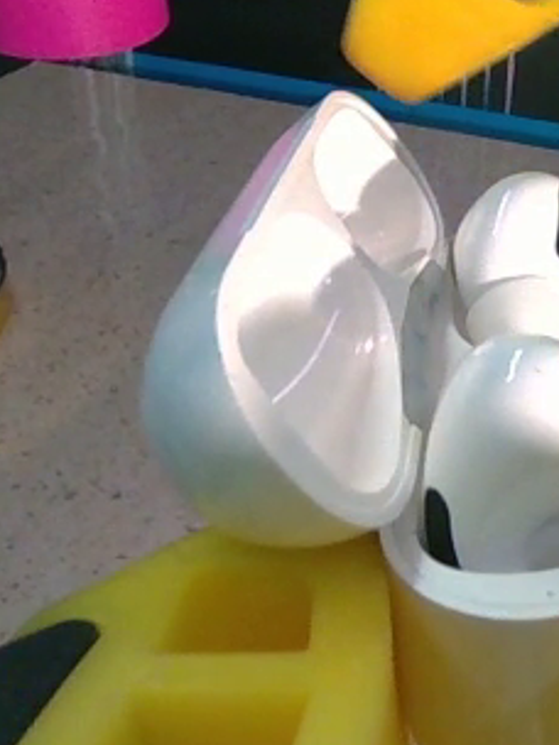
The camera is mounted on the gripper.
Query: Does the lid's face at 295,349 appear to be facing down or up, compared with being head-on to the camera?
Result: Up.
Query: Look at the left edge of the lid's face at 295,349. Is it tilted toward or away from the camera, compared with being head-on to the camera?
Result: Toward the camera.
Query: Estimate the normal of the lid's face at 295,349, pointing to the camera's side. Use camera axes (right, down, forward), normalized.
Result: x=0.72, y=-0.46, z=-0.52
